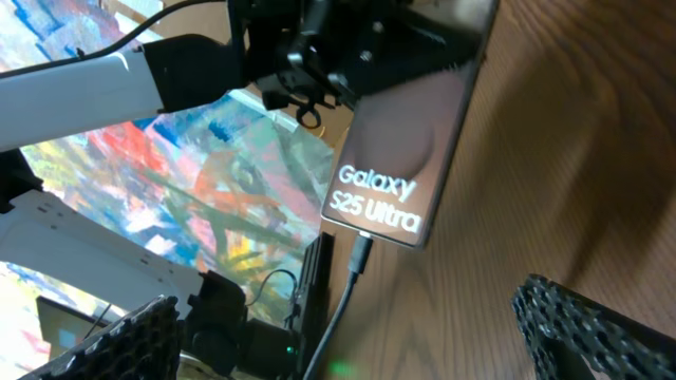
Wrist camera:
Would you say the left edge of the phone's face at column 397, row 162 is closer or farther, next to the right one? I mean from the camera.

farther

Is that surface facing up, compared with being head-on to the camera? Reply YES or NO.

YES

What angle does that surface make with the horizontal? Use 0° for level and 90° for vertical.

32°

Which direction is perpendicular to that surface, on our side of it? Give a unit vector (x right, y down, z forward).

[-0.61, -0.25, -0.75]

